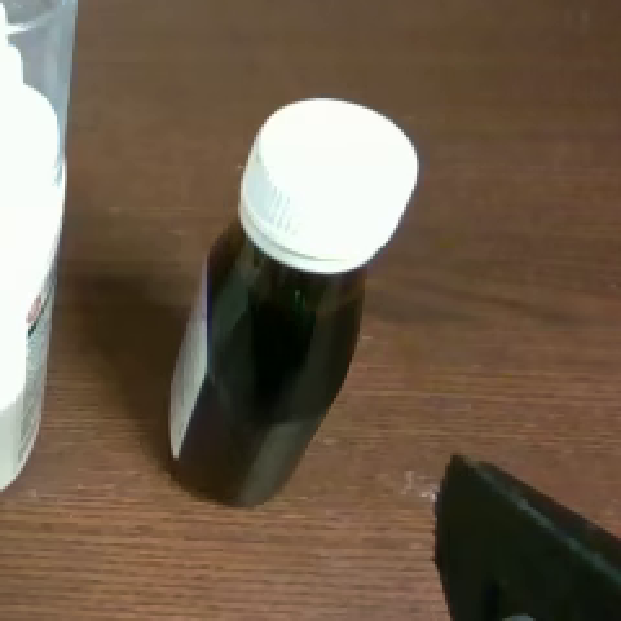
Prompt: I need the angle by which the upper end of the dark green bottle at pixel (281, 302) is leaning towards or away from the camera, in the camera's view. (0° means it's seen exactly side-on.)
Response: towards by 43 degrees

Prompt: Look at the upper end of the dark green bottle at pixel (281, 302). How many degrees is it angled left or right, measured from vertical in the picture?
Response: right by 20 degrees

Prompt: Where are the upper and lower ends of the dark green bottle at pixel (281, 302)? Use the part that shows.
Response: (352, 104) and (210, 498)

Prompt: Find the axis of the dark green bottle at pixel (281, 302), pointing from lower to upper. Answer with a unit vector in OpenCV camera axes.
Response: x=0.27, y=-0.72, z=-0.64

